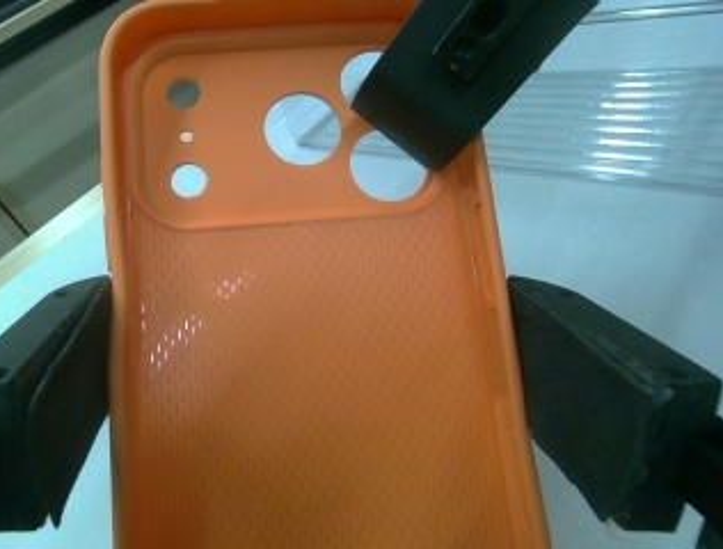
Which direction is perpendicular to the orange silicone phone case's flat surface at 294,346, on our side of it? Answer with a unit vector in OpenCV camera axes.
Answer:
x=0.20, y=-0.20, z=-0.96
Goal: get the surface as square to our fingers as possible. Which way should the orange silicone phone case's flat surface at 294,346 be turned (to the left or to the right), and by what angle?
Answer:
0 deg
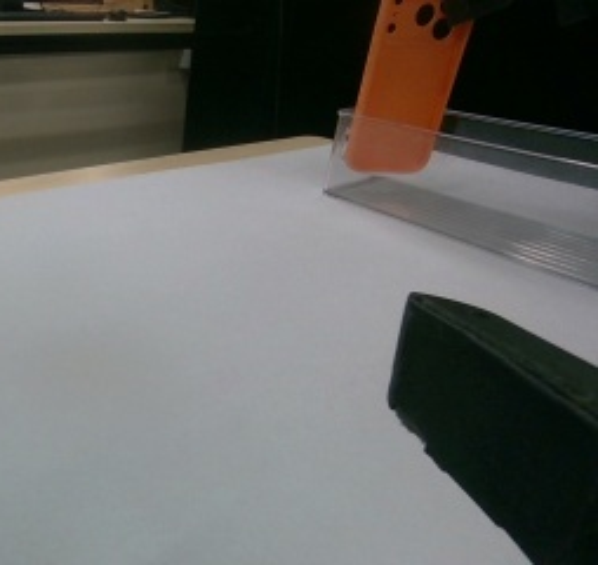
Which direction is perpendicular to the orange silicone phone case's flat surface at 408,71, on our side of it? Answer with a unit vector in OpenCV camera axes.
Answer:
x=0.06, y=0.38, z=-0.92
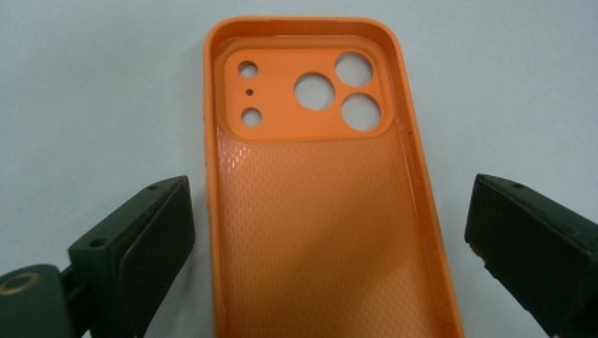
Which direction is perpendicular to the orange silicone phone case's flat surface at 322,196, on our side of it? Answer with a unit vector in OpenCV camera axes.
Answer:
x=0.15, y=-0.26, z=-0.95
